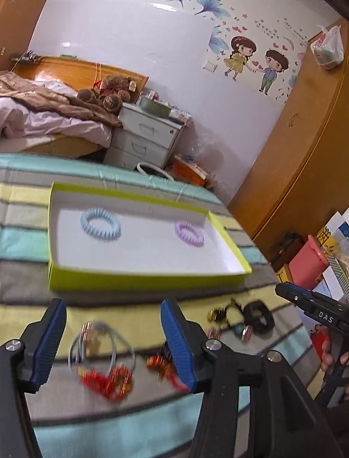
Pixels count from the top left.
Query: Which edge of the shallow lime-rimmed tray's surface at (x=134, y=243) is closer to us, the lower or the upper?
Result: lower
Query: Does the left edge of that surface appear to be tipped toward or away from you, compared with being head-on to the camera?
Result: toward
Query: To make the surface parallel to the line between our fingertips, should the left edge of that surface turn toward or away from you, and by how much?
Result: turn it away from me by 17 deg
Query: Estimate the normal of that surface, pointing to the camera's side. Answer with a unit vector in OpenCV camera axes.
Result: [0.47, -0.73, -0.50]
